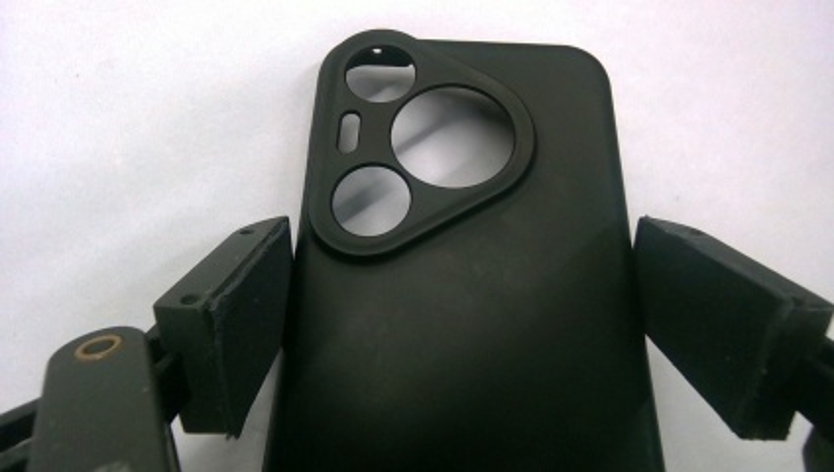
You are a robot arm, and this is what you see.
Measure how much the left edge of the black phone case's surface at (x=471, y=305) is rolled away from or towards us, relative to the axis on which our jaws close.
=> Towards us by 1°
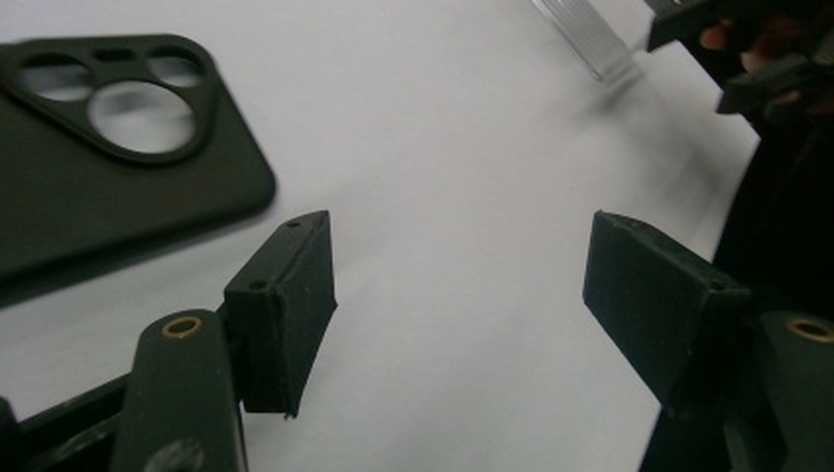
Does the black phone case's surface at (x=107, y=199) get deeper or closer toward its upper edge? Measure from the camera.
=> Deeper
